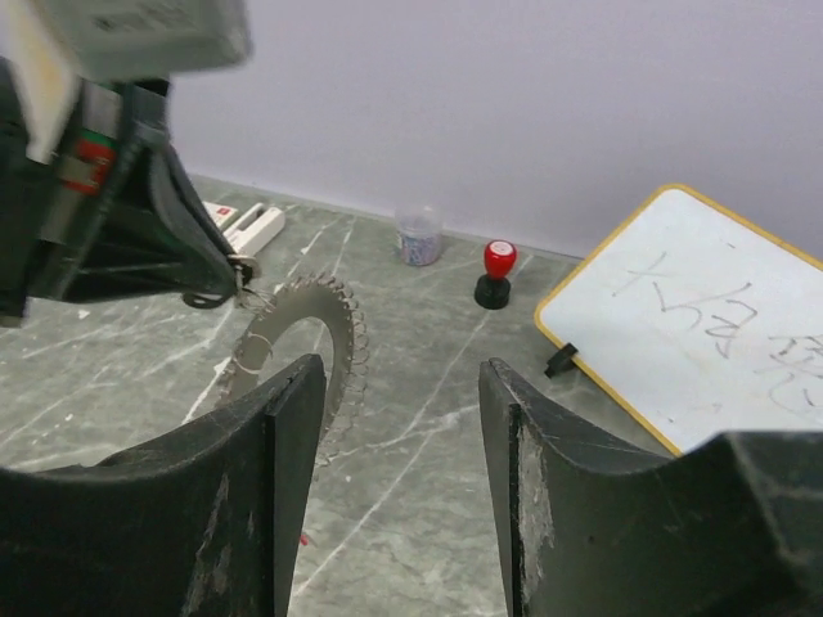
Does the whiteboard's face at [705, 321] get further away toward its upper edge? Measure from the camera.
Yes
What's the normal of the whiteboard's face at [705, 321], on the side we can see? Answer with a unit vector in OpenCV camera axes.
(-0.43, -0.36, -0.83)
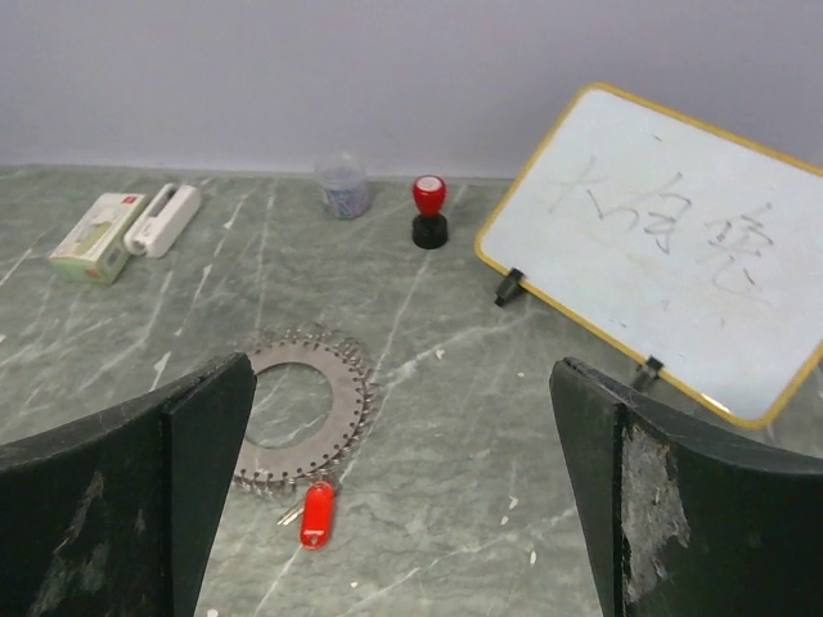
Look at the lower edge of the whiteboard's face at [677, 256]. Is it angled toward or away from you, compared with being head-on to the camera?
Toward
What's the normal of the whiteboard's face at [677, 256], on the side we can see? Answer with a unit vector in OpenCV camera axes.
(-0.42, -0.19, -0.88)
